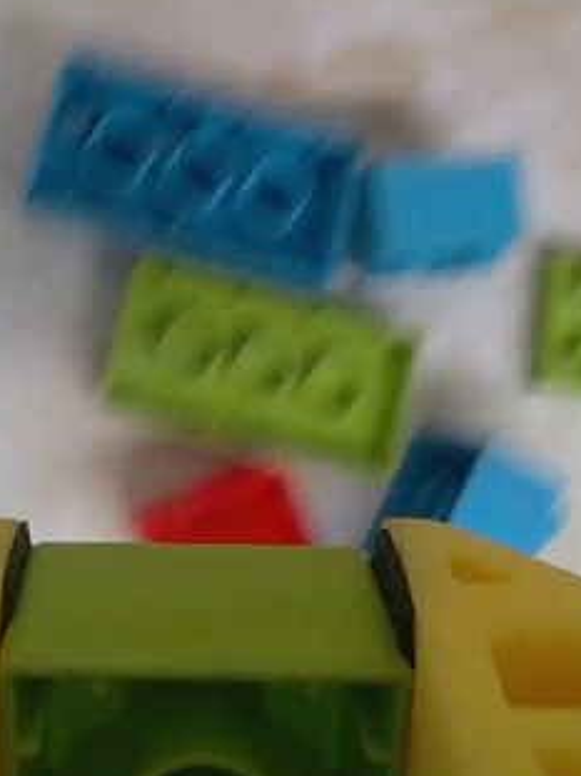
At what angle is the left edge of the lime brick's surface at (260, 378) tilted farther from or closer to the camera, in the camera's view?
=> closer by 16°
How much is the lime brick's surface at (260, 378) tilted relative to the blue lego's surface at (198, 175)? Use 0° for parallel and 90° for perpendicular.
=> 1°
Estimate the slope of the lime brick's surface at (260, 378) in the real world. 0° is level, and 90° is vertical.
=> 2°
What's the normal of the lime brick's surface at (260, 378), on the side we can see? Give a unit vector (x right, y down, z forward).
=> (0.30, 0.08, -0.95)
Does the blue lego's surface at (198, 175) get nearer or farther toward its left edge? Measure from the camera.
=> nearer
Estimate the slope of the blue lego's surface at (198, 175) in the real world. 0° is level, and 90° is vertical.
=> 3°
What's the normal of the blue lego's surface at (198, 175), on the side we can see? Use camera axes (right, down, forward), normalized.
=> (0.29, 0.08, -0.95)
